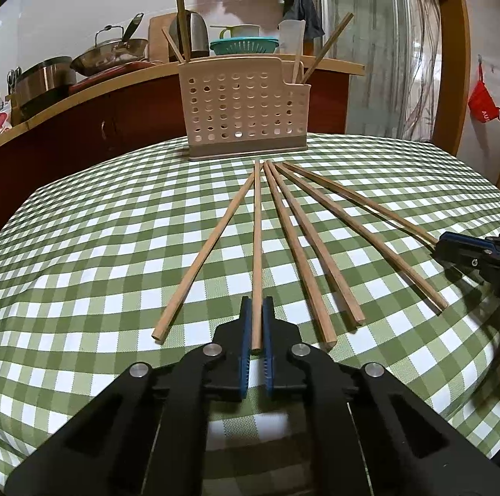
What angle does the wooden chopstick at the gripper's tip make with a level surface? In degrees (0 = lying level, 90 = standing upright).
2°
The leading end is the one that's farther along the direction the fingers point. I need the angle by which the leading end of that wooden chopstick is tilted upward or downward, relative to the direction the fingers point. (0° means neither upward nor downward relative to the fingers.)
upward by 24°
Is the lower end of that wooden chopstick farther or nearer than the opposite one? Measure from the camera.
nearer
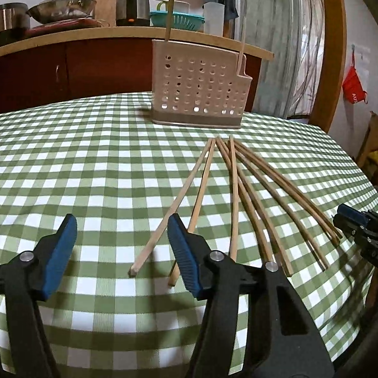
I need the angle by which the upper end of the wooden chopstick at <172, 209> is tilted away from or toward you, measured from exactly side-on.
away from me by 49°
